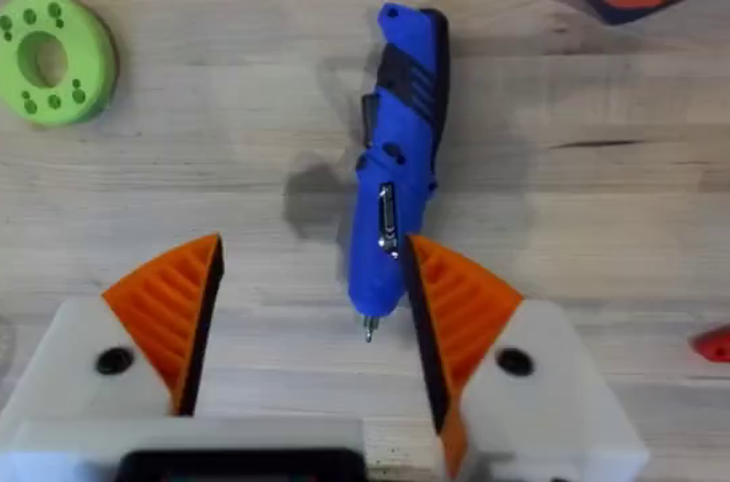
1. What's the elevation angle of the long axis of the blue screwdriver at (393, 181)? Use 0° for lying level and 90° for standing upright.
3 degrees
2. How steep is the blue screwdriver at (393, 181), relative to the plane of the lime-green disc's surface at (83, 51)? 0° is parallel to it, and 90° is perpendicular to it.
3 degrees
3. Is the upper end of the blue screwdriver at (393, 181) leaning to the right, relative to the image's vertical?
Yes
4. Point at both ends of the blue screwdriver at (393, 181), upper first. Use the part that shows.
(428, 7) and (361, 340)
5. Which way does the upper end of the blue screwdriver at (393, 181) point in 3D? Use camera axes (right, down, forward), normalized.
x=0.19, y=-0.96, z=-0.19
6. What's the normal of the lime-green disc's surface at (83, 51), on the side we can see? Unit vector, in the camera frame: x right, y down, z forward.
x=-0.01, y=0.24, z=-0.97
